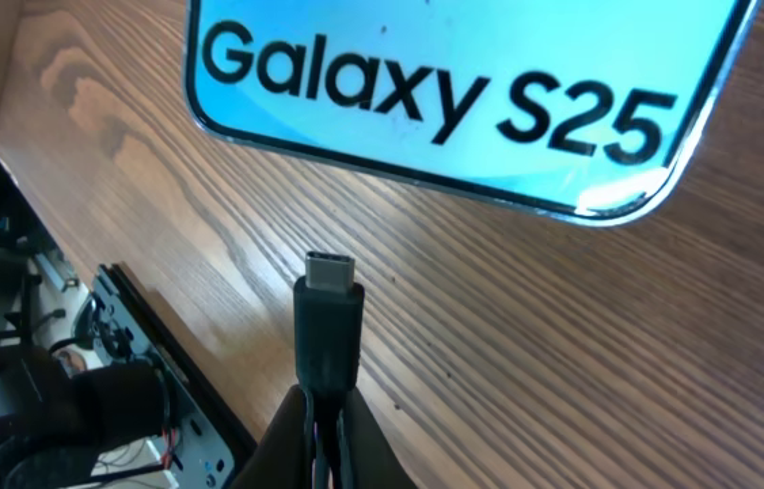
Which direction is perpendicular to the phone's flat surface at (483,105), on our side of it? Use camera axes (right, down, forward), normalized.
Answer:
(-0.17, 0.25, -0.95)
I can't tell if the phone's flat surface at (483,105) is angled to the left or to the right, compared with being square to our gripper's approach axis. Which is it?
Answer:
left
